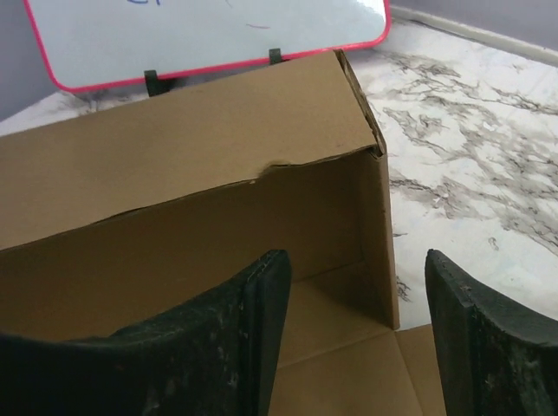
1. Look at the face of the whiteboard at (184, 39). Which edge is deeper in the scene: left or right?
left
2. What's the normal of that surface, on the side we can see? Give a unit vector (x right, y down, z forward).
[-0.23, 0.25, -0.94]
